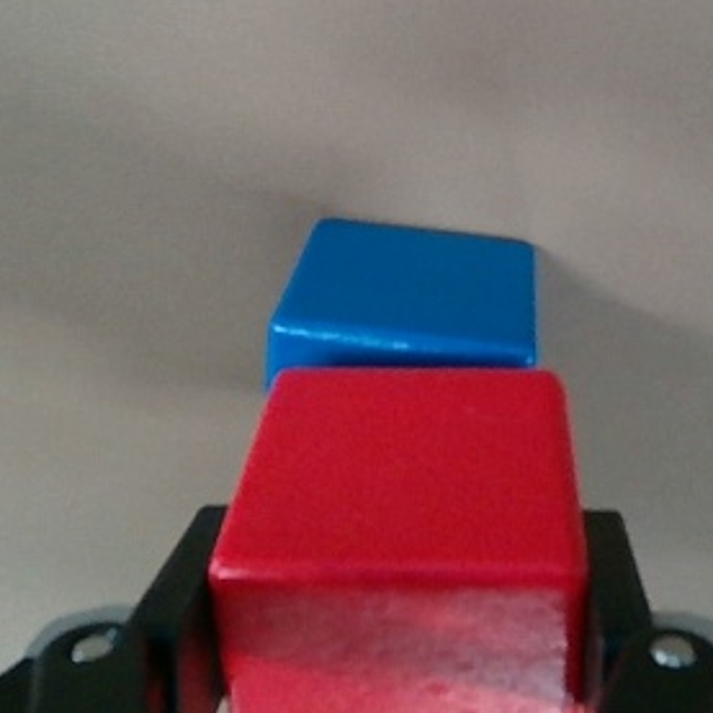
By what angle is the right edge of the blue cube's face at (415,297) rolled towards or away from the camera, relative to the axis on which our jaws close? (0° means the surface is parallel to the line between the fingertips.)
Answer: 7 degrees away from the camera
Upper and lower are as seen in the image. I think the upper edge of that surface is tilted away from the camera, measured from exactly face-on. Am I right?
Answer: yes
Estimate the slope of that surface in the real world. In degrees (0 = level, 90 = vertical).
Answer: 88 degrees
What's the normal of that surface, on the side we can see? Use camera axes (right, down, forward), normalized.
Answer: (0.05, -0.83, -0.56)
